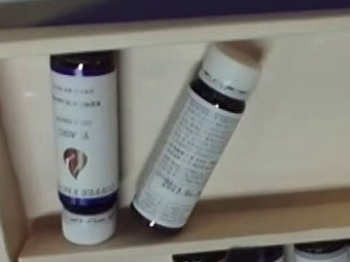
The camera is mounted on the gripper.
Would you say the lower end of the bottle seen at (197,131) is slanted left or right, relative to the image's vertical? Left
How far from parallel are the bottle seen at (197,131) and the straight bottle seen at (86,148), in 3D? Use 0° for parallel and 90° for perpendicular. 23 deg
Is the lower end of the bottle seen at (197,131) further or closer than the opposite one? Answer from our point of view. Further
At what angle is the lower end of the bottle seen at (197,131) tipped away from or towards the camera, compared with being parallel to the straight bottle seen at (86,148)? 6 deg towards the camera
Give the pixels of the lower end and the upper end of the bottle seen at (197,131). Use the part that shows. (150,227) and (244,35)
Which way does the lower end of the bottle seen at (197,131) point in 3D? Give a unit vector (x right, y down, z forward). x=-0.41, y=0.87, z=0.28
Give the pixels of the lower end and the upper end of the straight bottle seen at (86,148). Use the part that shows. (88,245) and (83,51)
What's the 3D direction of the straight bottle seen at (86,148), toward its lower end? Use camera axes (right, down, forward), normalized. x=-0.03, y=0.92, z=0.38
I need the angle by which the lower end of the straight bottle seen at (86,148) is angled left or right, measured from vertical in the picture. 2 deg right
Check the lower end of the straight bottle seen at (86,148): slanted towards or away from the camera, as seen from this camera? Away from the camera
